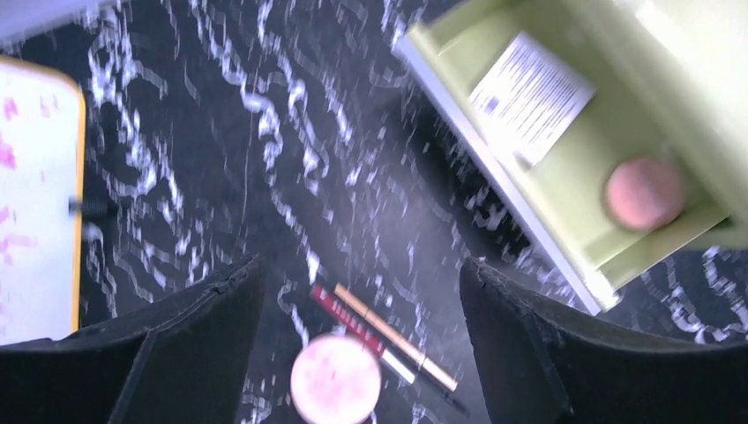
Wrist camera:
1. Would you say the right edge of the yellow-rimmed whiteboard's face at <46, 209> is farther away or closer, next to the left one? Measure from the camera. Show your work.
Normal (right, down, forward): (0.83, -0.09, -0.56)
Result: Farther away.
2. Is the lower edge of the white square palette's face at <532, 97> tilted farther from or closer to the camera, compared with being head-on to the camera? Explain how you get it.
Normal (right, down, forward): (-0.04, -0.07, -1.00)
Result: Closer.
